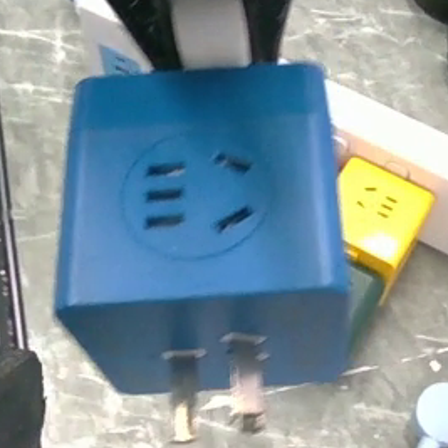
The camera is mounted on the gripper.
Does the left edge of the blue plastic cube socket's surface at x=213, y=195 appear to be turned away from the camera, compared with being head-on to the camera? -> yes
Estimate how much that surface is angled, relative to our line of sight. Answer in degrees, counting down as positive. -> -32
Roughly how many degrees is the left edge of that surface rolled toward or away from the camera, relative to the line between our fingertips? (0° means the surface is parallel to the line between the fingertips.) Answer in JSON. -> {"direction": "away", "degrees": 3}
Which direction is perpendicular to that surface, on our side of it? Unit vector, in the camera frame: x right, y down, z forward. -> x=-0.14, y=-0.49, z=-0.86
